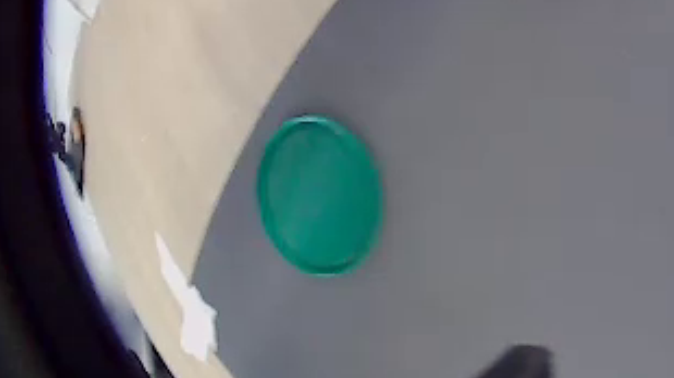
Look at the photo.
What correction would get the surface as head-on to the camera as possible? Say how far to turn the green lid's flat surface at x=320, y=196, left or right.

Turn it right by 30°.

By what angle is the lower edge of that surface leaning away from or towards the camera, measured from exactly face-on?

Towards the camera by 3°.

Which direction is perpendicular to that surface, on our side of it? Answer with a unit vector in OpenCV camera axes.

x=-0.48, y=-0.06, z=-0.88

